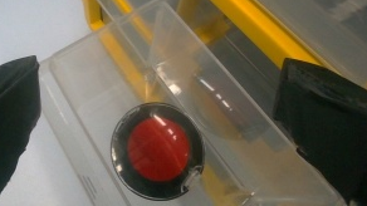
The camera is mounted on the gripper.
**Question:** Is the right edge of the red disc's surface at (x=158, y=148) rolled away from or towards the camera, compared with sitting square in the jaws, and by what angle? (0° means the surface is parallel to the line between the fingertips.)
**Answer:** towards the camera by 2 degrees

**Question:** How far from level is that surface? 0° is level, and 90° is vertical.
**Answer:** 5 degrees

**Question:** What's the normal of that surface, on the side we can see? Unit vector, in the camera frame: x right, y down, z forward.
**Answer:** [0.15, -0.28, -0.95]

